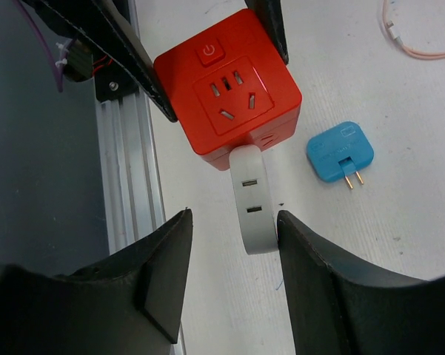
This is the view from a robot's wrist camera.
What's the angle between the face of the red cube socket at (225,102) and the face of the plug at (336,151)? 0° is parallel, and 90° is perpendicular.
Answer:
8 degrees.
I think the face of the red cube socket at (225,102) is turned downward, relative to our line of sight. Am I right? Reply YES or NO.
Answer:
NO
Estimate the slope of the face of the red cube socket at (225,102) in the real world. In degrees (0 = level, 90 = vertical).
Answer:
9 degrees.
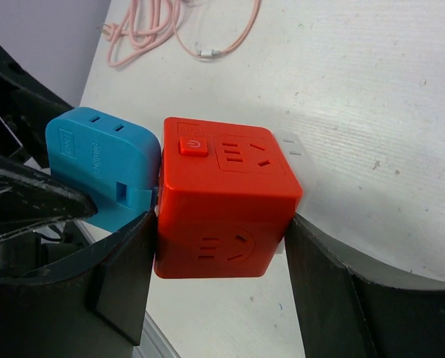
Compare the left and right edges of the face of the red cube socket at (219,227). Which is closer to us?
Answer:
Left.
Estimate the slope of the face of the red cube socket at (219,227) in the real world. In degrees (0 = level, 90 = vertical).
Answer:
67 degrees.
